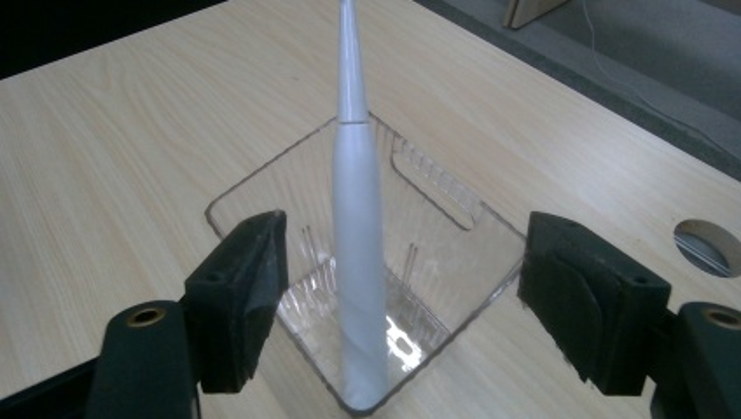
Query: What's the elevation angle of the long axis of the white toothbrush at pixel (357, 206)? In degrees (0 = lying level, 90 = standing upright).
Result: 43 degrees.
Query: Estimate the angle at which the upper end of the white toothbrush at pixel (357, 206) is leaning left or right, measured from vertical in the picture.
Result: Left by 3 degrees.
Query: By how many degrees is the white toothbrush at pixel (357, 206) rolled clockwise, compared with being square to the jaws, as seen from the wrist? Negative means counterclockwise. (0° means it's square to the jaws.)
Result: -3
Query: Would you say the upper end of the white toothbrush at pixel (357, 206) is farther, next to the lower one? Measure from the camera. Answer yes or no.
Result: No.
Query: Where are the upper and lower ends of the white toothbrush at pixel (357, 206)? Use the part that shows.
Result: (347, 0) and (367, 409)
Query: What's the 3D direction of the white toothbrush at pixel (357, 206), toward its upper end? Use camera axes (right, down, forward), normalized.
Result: [-0.04, -0.99, -0.14]
